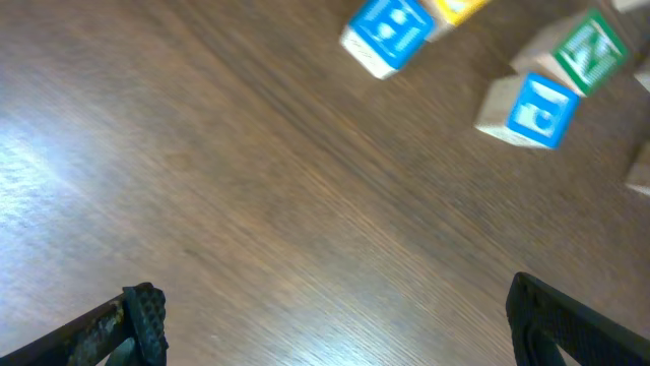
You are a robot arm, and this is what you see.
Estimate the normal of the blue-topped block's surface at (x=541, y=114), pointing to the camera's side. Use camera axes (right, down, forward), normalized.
x=0.05, y=0.14, z=-0.99
